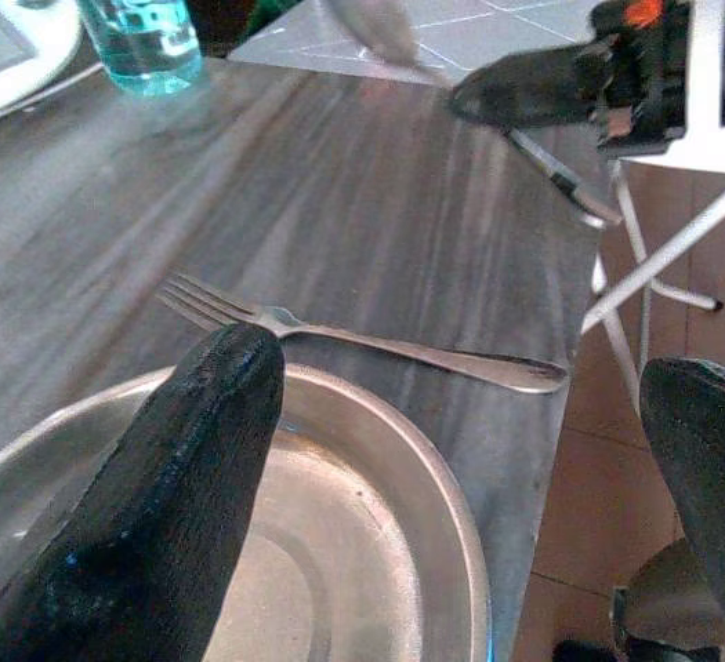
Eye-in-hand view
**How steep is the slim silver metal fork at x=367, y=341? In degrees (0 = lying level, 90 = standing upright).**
1°

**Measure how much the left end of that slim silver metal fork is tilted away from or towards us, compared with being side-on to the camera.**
19° away from us

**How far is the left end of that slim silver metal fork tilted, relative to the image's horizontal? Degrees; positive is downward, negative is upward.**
-13

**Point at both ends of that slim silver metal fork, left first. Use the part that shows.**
x=157, y=294 and x=565, y=385

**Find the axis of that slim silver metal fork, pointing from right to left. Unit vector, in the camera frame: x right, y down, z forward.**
[-0.93, -0.21, 0.29]

